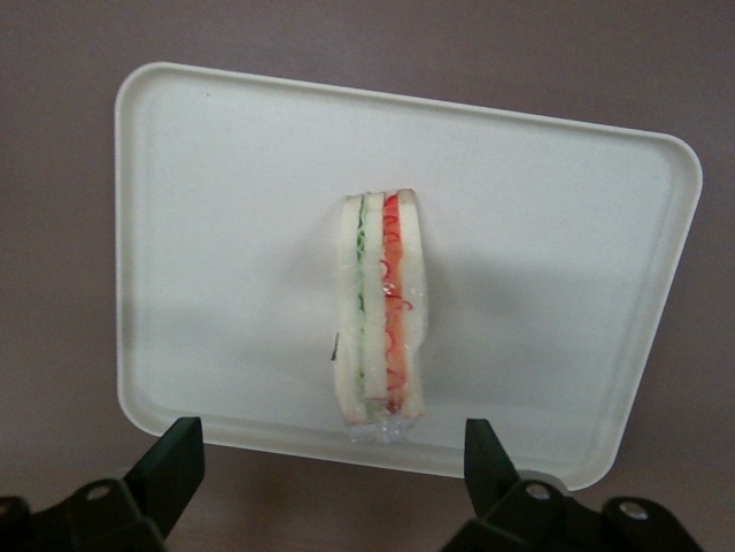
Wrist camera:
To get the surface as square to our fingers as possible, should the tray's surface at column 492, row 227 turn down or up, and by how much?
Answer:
Turn it up by 5°.
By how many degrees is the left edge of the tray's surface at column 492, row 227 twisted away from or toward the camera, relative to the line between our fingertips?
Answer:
Away from the camera by 2°.
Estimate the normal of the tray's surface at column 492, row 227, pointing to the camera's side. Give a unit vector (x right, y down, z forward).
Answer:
x=-0.04, y=0.24, z=-0.97
